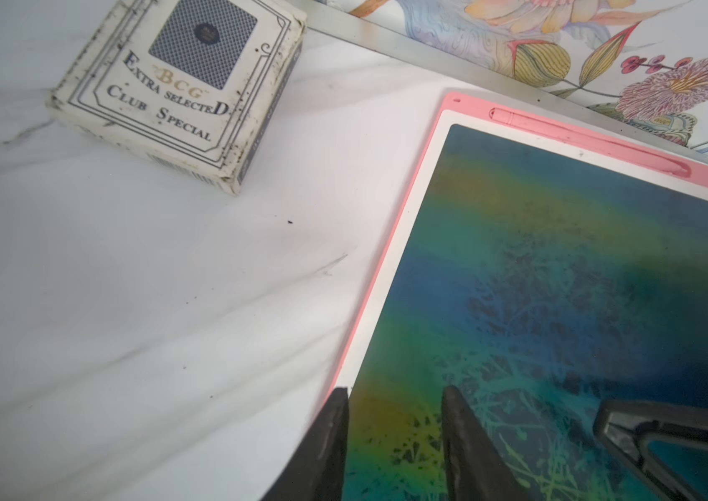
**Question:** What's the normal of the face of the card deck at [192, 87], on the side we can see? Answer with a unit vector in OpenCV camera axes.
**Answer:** (0.23, -0.10, -0.97)

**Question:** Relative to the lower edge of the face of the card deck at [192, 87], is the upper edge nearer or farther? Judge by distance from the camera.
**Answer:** farther

